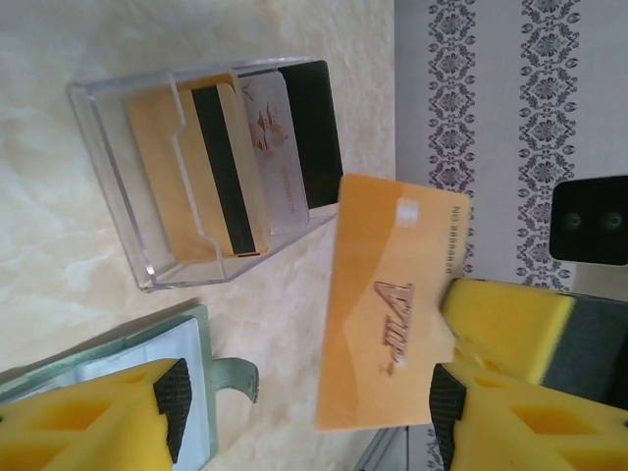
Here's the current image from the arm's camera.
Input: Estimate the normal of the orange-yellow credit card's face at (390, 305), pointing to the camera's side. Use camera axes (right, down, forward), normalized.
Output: (0.38, 0.04, -0.93)
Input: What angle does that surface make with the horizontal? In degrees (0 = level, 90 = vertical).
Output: 39 degrees
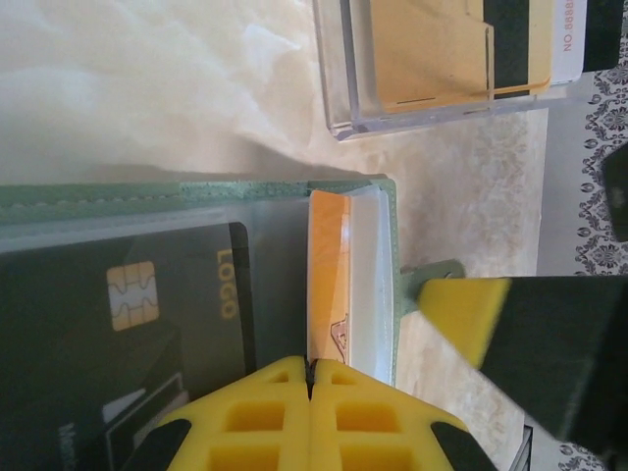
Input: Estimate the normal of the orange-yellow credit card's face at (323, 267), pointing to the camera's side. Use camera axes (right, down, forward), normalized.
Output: (0.64, -0.11, -0.76)
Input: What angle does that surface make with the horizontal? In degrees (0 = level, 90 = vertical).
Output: 15 degrees
